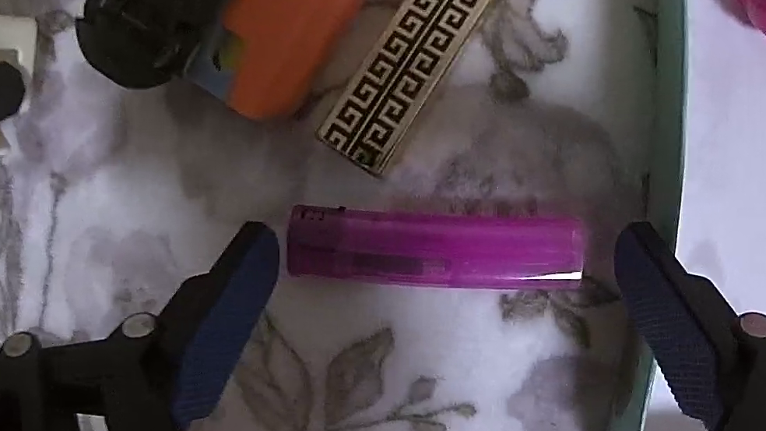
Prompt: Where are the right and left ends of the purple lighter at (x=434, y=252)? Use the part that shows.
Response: (x=583, y=255) and (x=286, y=239)

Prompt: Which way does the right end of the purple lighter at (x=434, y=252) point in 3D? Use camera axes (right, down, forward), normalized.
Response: (0.99, 0.06, -0.11)

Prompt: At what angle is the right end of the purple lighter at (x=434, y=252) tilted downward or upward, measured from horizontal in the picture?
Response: Down by 3°.

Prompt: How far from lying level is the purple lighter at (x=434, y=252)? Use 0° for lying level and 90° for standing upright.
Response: 0°.

